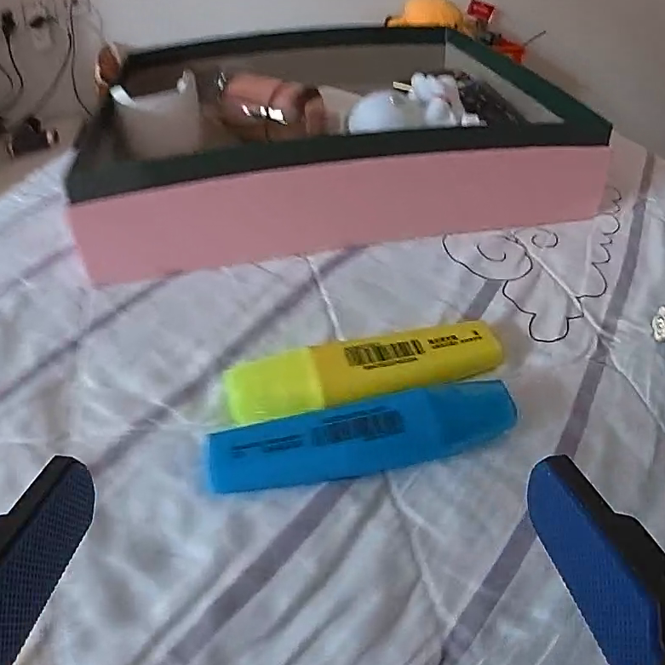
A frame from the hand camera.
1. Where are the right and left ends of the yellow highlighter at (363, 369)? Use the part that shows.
(500, 338) and (226, 396)
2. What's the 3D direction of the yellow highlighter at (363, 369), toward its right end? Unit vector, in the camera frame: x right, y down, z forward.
(0.95, -0.17, 0.27)
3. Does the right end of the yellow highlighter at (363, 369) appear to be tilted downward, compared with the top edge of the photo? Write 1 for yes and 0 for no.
0
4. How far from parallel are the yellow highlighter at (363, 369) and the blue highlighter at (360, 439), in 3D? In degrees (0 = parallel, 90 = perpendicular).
8°
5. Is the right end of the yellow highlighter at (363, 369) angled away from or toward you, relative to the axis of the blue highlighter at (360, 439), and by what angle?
away from me by 8°
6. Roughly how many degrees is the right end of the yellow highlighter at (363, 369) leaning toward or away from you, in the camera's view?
away from me by 19°
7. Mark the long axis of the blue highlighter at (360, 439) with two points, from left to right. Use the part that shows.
(203, 467) and (514, 402)
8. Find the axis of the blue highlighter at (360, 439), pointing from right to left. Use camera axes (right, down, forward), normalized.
(-0.98, 0.18, -0.13)
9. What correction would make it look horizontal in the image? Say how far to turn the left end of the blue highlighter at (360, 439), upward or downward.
turn it upward by 12°
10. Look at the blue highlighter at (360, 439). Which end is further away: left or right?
the right end
